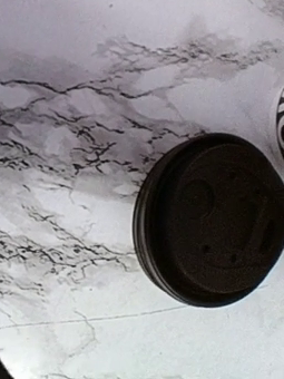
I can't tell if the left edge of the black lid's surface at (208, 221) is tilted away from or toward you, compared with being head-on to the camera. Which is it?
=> toward
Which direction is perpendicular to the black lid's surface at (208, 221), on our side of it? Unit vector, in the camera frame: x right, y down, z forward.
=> (0.30, -0.12, -0.95)
